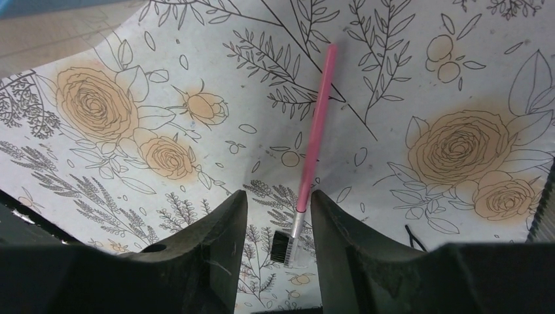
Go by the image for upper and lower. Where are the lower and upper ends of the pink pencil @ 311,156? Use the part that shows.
289,266 and 334,44
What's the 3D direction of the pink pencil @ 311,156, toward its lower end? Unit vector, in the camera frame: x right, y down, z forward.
[-0.10, 0.82, 0.56]
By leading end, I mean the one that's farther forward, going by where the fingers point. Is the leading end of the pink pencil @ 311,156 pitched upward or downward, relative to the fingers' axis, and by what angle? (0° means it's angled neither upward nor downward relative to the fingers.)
Up by 75°.
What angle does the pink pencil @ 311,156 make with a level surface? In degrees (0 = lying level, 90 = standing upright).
0°.
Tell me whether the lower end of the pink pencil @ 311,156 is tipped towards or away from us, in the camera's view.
Away.
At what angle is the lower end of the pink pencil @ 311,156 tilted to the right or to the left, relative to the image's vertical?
Left by 11°.
